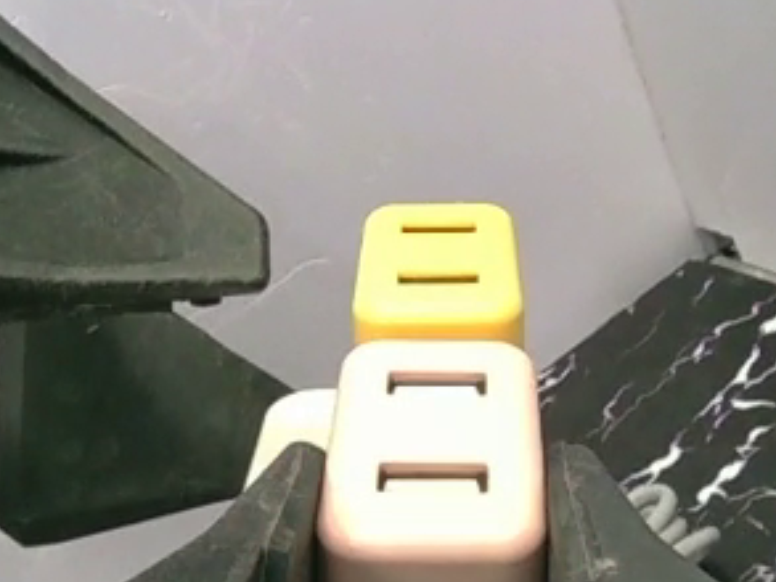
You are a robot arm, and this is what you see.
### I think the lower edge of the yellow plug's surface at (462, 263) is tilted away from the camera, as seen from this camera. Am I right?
no

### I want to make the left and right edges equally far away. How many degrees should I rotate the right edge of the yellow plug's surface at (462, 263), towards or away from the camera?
turn it 6 degrees away from the camera

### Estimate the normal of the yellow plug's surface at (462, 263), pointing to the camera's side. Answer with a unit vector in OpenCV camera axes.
x=-0.11, y=-0.79, z=-0.60

